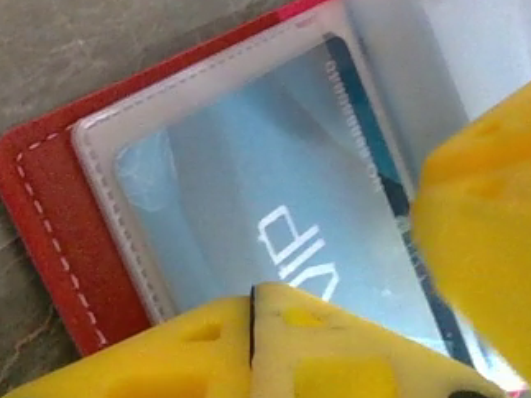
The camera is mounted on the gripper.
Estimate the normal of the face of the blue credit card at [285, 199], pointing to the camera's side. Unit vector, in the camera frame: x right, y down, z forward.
[0.53, -0.01, -0.85]
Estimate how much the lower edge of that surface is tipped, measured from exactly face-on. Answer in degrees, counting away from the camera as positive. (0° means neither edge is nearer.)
-1
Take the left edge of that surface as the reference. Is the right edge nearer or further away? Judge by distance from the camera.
further away
